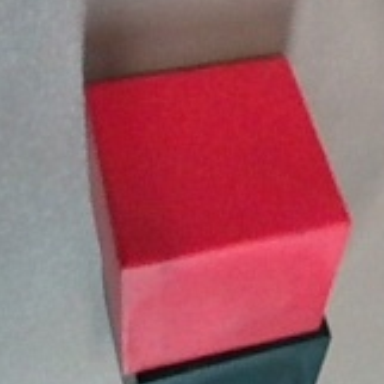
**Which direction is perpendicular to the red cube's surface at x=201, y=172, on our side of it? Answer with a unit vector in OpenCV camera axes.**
[0.00, -0.52, -0.85]

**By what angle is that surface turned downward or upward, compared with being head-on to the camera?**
Up by 33°

